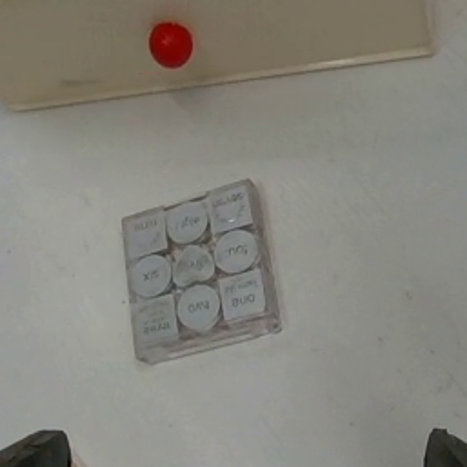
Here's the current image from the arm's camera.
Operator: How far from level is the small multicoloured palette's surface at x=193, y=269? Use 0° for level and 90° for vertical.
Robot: 0 deg
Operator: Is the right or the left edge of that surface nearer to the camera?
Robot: the right edge
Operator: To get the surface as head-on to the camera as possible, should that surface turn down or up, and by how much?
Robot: turn it down by 22 deg
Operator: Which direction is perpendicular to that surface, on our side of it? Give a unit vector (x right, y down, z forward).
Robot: (-0.36, -0.39, -0.85)
